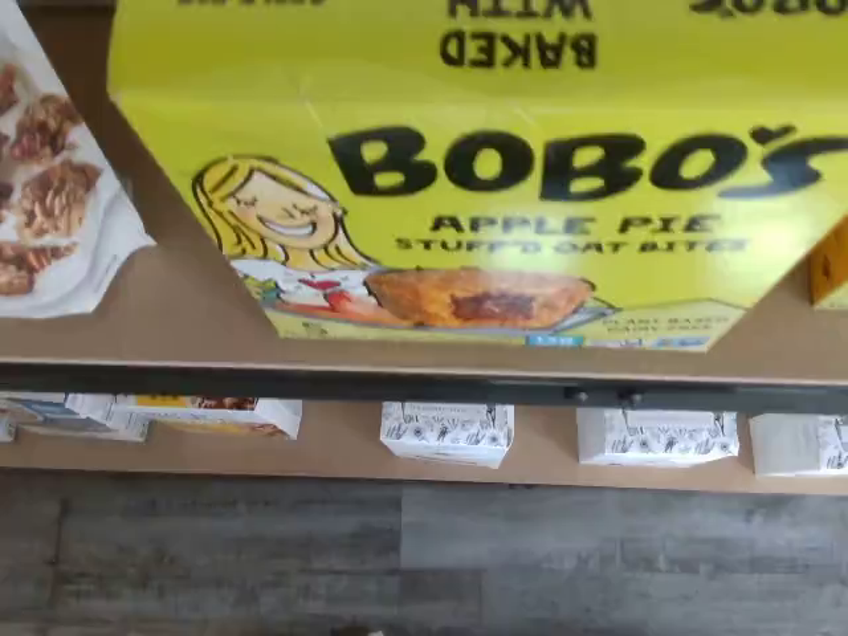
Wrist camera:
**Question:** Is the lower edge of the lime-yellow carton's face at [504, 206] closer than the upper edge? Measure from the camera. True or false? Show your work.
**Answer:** Normal (right, down, forward): (-0.05, 0.94, -0.34)
Result: False.

